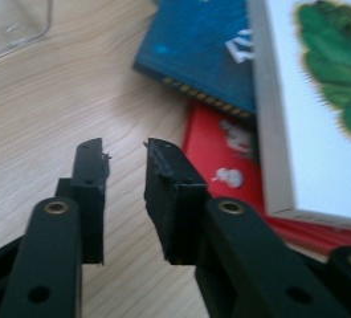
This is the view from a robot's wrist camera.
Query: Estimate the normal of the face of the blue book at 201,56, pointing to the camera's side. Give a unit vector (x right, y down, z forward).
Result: (0.37, -0.35, -0.86)
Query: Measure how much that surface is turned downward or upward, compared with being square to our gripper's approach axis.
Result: 38 deg upward
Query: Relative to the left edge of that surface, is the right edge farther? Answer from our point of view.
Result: Yep
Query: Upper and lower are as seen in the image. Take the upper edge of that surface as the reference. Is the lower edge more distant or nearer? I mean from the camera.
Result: Nearer
